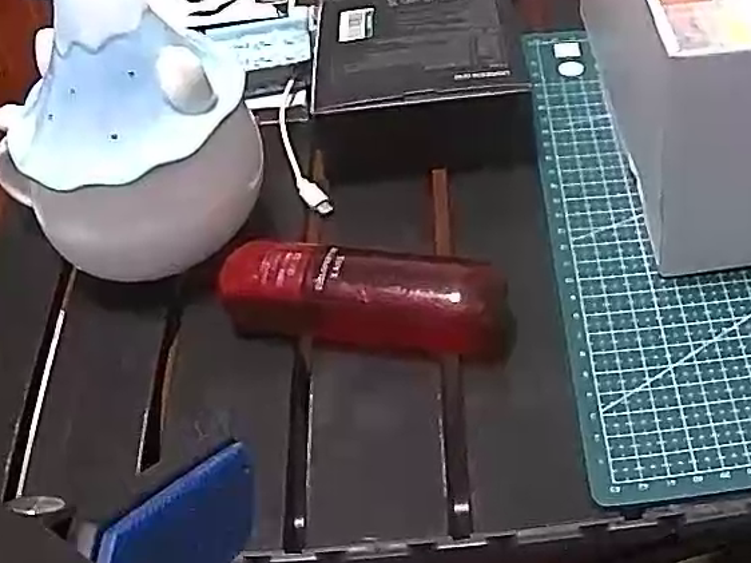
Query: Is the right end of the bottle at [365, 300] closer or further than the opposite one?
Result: closer
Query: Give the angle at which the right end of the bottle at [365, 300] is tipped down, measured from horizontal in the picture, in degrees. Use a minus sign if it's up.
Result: 8
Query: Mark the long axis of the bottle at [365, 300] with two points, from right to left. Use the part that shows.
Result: [512, 319] and [218, 279]
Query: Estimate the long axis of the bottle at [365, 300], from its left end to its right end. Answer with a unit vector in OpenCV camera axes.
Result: x=0.97, y=0.12, z=-0.21
